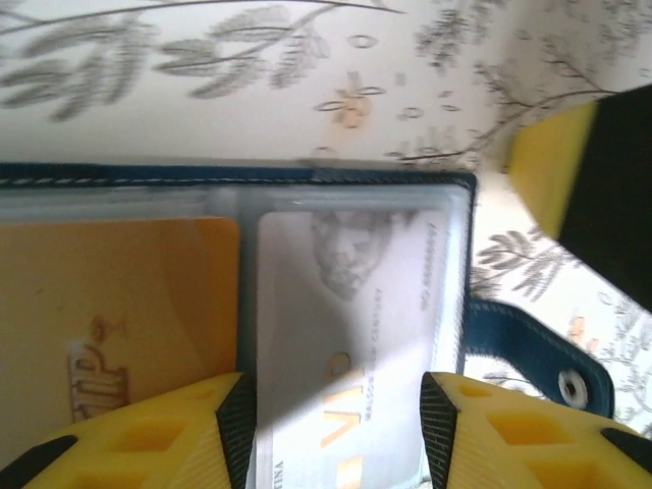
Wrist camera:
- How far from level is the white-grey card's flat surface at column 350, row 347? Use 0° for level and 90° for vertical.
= 1°
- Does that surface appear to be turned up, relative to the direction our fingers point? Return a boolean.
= true
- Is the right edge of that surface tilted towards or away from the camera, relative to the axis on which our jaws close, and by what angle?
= away from the camera by 30°
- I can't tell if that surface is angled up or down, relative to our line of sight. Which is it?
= down
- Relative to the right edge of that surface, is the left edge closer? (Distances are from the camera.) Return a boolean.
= true
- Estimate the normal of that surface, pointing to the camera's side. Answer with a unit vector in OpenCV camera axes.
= x=0.48, y=0.18, z=-0.86
